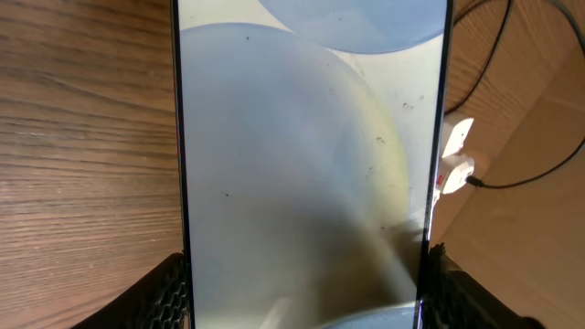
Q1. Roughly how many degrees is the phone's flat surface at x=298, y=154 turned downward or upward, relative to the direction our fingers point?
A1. 11° up

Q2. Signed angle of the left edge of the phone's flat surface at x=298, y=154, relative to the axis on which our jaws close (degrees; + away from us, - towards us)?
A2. -3

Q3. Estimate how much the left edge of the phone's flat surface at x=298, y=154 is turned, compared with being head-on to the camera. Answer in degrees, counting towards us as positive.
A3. 4

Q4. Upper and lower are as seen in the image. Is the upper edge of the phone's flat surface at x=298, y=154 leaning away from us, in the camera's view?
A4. no

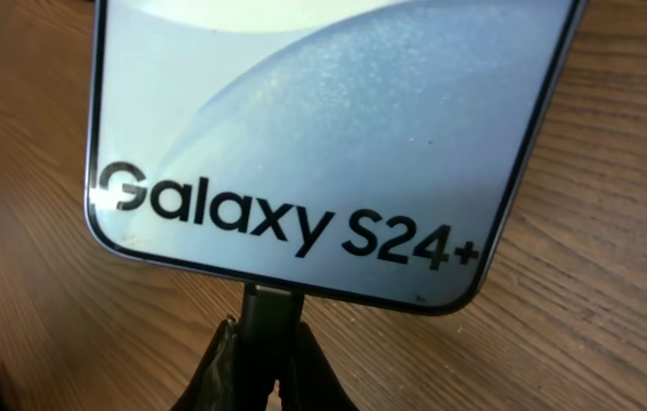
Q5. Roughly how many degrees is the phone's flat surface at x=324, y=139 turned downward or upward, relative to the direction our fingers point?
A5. 14° up

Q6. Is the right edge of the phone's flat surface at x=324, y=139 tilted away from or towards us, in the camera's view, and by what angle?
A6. 3° away

